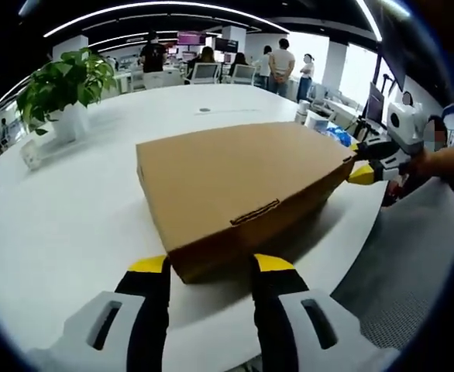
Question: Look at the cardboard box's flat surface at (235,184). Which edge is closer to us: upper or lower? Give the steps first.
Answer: Normal (right, down, forward): x=0.07, y=-0.75, z=-0.65
Result: lower

